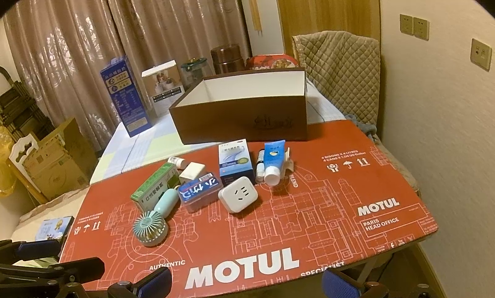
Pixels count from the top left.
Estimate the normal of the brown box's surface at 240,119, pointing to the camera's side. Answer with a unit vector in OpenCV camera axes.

(-0.21, 0.60, -0.77)

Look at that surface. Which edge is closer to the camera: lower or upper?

upper

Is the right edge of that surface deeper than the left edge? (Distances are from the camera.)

no

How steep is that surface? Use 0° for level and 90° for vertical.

89 degrees

